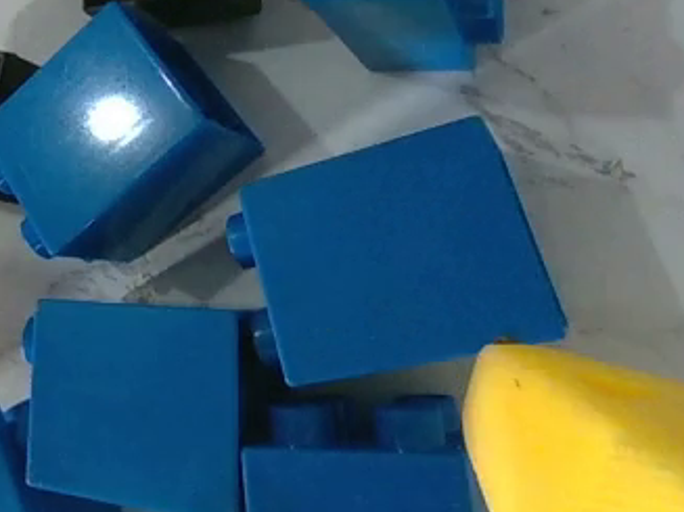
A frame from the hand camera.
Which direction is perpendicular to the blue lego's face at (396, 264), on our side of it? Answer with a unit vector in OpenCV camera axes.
[-0.21, -0.04, -0.98]

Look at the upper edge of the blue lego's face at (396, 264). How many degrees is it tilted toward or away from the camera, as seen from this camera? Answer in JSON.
{"direction": "away", "degrees": 2}

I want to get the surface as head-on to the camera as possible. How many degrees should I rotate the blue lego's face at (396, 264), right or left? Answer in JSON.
{"turn": "right", "degrees": 9}

